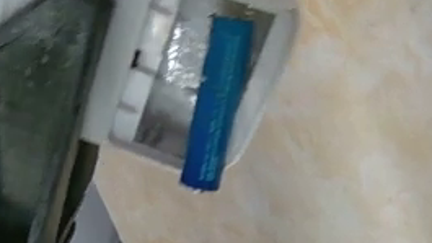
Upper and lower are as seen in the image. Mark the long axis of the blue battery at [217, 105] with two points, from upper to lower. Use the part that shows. [237, 17] and [197, 190]
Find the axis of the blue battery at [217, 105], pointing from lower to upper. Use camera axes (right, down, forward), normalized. (0.22, -0.96, -0.15)
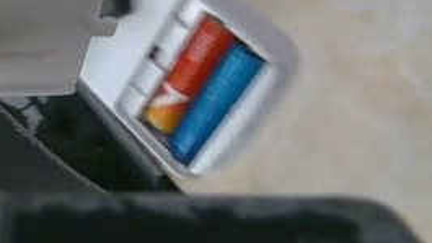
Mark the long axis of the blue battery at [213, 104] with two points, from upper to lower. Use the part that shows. [252, 50] and [174, 157]
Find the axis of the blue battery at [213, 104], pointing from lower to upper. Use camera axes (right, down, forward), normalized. (0.49, -0.67, -0.55)
